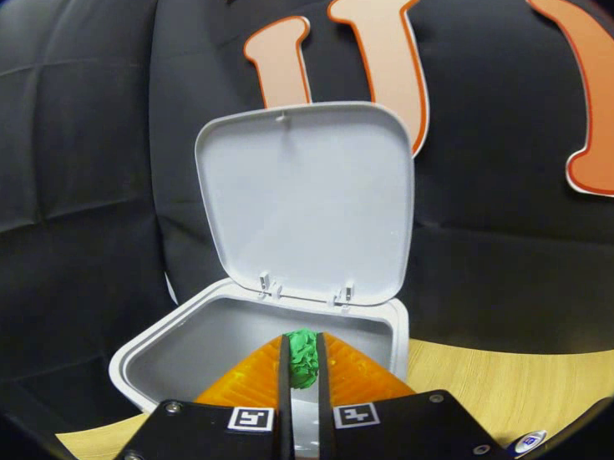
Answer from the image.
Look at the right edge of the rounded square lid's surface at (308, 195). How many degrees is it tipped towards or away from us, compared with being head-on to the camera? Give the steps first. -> Normal (right, down, forward): (-0.35, 0.39, -0.85)
Result: Towards by 21 deg
